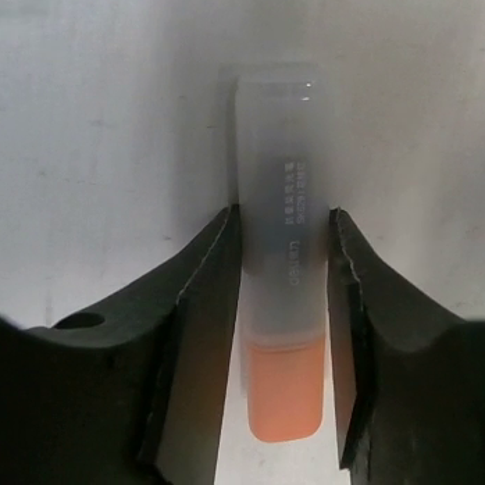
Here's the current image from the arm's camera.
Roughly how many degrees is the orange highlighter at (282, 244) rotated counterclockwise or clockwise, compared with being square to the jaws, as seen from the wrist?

Clockwise by 1 degree.

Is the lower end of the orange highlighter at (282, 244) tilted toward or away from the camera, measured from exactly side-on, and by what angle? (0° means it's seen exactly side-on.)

Away by 32 degrees.

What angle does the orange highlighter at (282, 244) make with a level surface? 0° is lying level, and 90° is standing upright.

8 degrees.

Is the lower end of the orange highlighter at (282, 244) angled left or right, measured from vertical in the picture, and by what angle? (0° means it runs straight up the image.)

0 degrees.

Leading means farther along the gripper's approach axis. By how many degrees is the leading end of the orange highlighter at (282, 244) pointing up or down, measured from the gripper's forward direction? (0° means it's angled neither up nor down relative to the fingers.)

Up by 59 degrees.

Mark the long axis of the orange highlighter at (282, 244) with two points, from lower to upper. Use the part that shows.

(281, 441) and (283, 64)

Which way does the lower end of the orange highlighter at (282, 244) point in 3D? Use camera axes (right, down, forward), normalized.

x=0.03, y=0.88, z=0.48

